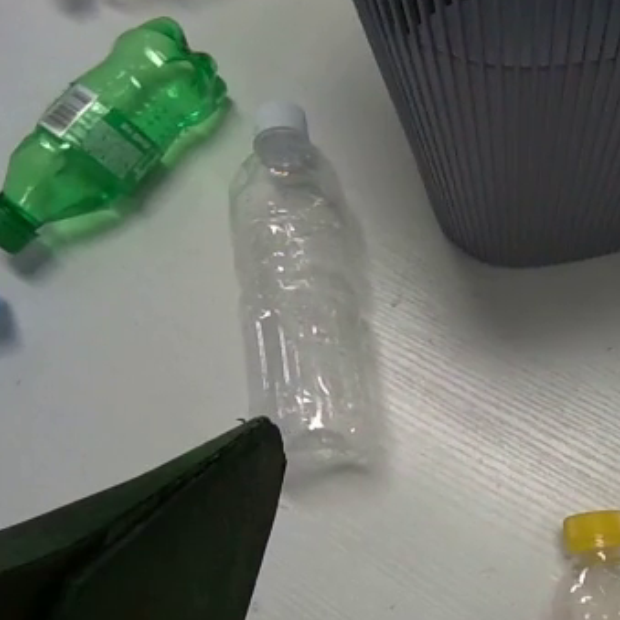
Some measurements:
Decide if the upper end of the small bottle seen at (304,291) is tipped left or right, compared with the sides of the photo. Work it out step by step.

Ends: upper (274,102); lower (334,469)
Result: Left.

